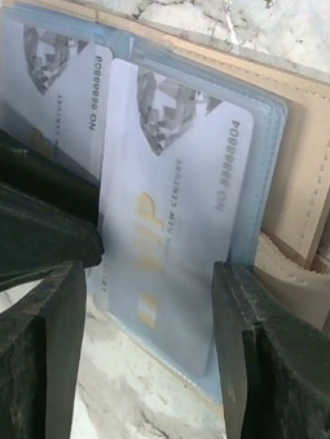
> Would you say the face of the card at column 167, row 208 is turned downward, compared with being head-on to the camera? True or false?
true
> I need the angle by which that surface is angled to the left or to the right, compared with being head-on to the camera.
left by 46°
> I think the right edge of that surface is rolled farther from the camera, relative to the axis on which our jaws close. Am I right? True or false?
false
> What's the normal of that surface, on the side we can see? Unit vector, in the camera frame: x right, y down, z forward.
[-0.71, 0.25, -0.66]
